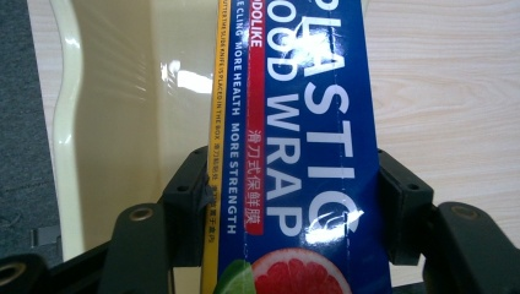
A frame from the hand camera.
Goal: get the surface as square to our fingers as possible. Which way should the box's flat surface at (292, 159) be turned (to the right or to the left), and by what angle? Turn it left by 4°
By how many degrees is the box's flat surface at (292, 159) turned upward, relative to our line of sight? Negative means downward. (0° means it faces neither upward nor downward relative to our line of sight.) 14
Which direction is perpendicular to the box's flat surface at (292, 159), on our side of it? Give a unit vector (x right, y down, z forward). (0.06, -0.28, -0.96)
